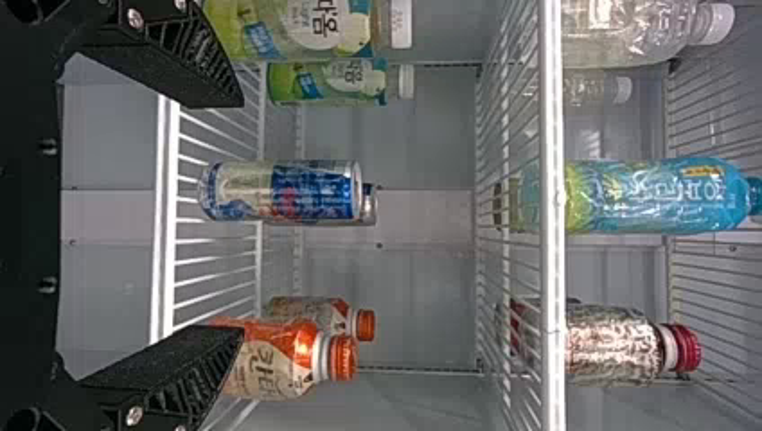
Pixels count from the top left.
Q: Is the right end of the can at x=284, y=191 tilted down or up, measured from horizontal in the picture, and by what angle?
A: 3 degrees up
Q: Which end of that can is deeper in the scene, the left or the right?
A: The left end
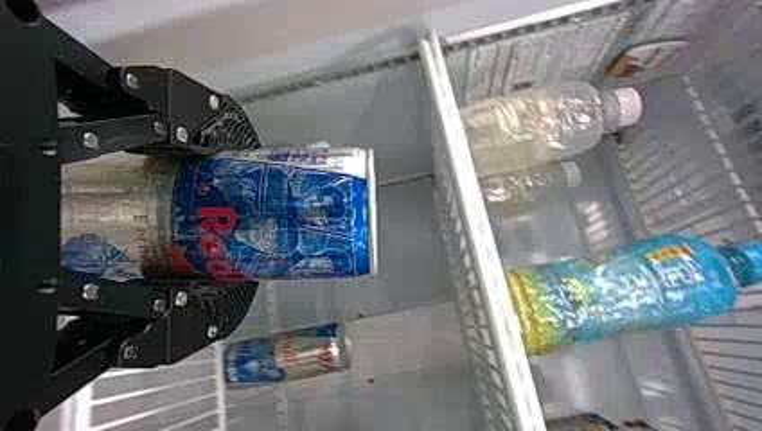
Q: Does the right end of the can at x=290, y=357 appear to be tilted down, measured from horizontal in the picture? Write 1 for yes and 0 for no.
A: 0
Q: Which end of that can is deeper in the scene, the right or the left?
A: The left end
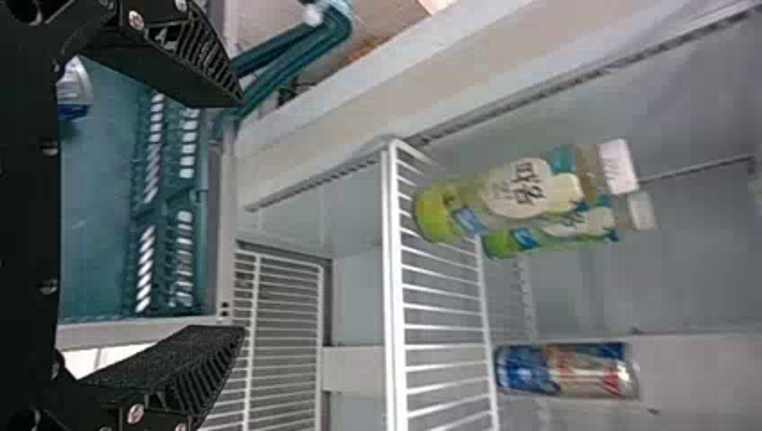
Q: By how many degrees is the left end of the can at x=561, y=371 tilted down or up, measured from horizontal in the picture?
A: 1 degree up
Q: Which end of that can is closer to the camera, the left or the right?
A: The right end
